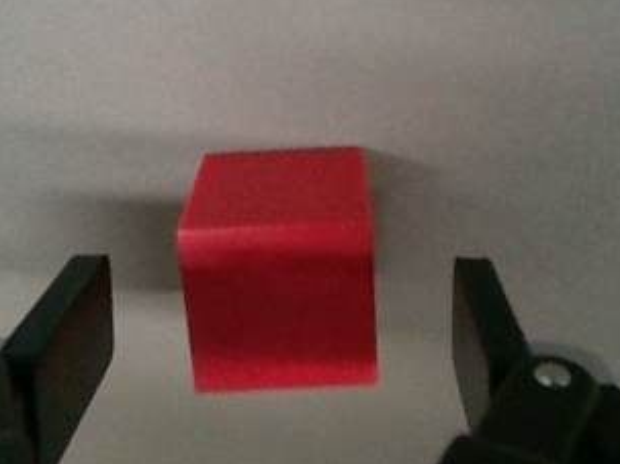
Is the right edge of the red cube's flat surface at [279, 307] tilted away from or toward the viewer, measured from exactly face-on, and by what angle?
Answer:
Toward by 5°.
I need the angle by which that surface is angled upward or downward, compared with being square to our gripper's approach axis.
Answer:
Down by 4°.
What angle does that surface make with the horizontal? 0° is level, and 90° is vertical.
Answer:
5°.
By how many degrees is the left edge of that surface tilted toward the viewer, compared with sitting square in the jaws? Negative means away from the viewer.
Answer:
-1
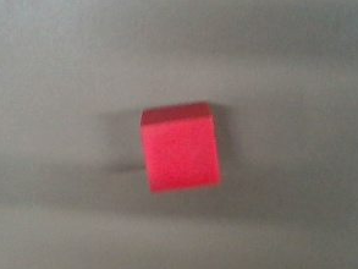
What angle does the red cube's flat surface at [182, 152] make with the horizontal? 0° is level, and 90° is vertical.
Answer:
2°.
